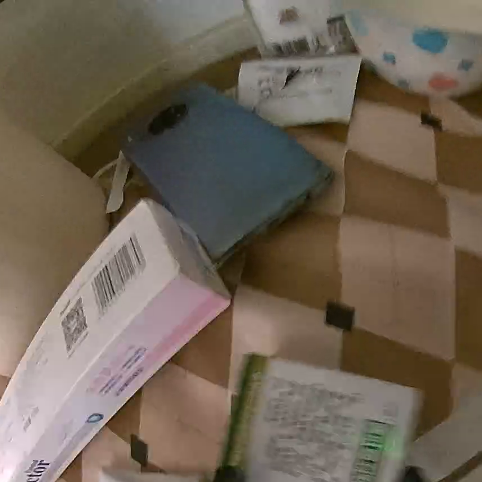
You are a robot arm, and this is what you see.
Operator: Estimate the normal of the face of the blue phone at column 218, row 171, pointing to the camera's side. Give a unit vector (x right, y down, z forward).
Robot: [-0.37, -0.47, -0.80]
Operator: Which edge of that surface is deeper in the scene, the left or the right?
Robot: The left edge.
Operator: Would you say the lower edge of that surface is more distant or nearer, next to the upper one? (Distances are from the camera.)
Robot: Nearer.
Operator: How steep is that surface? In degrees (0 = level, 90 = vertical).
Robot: 0°.
